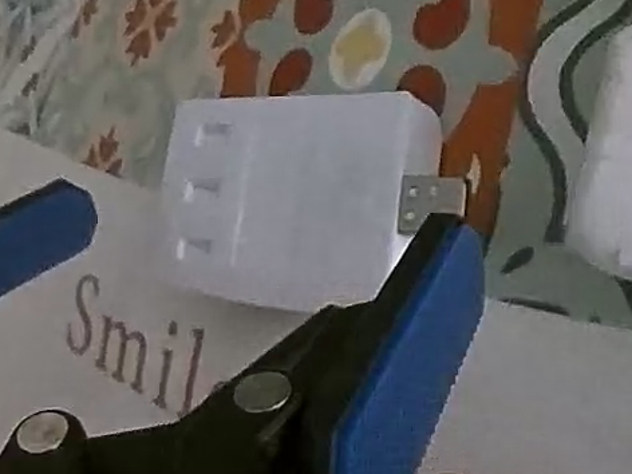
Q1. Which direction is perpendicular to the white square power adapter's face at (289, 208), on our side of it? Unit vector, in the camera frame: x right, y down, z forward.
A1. [-0.62, -0.17, -0.76]

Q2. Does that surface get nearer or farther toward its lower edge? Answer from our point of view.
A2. Nearer

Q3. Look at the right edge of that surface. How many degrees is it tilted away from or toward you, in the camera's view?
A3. Toward me by 41°

